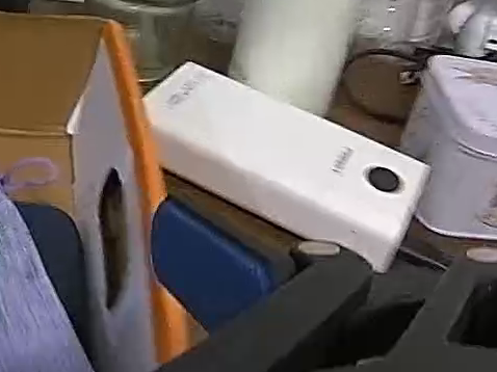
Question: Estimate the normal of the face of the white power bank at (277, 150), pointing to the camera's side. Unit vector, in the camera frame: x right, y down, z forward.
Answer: x=0.22, y=-0.72, z=-0.66

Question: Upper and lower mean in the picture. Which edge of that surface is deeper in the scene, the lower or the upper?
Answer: Upper.

